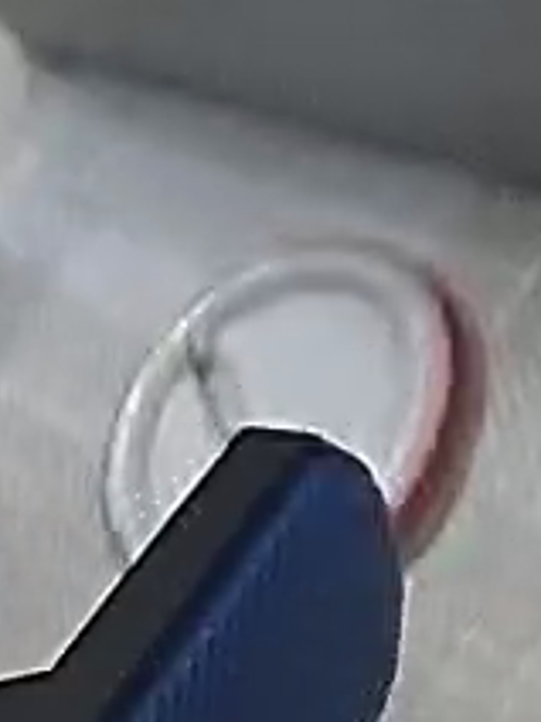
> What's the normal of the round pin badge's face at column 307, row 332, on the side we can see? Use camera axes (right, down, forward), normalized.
[-0.56, -0.53, -0.64]
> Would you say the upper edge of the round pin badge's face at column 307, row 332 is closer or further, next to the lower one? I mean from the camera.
further
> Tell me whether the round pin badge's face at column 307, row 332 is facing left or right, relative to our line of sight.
left
